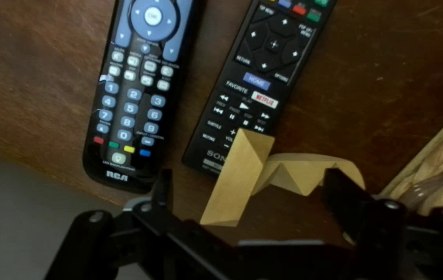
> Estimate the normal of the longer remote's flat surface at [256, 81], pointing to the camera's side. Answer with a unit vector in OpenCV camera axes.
[0.05, 0.25, -0.97]
